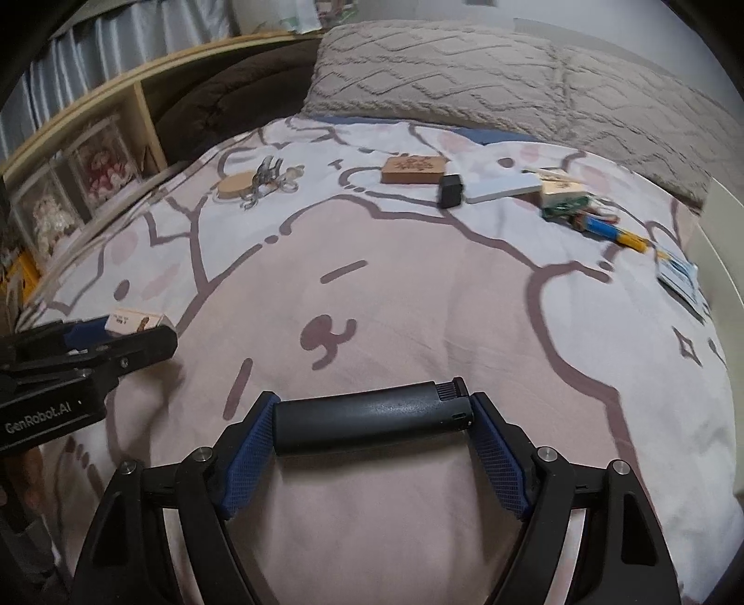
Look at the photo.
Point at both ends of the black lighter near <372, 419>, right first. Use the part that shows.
<471, 399> and <271, 432>

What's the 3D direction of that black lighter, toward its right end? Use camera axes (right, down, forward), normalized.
[0.98, -0.13, 0.12]

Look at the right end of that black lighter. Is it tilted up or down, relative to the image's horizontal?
Up

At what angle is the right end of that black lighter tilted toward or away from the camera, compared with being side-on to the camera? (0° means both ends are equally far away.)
Away by 4 deg

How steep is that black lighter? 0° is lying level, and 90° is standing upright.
6 deg

